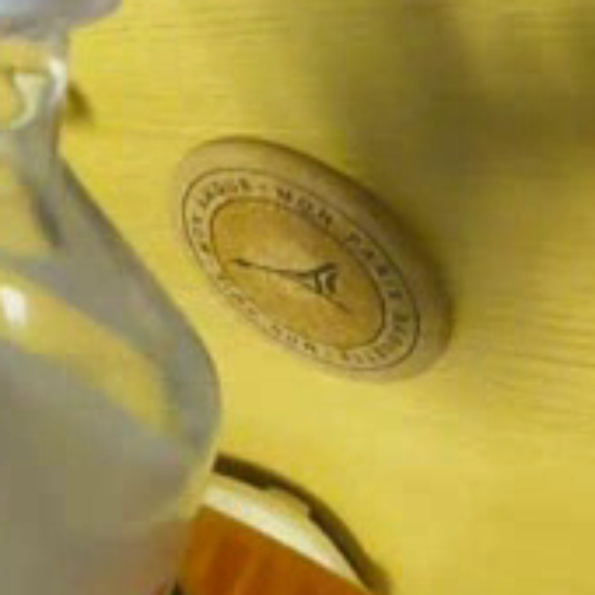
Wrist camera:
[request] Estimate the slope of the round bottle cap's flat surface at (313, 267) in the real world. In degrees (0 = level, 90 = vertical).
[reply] 1 degree.
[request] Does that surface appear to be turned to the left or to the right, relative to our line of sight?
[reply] Left.
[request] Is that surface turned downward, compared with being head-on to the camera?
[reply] Yes.
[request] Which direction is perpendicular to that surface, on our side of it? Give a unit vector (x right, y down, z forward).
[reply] [-0.59, 0.64, -0.49]
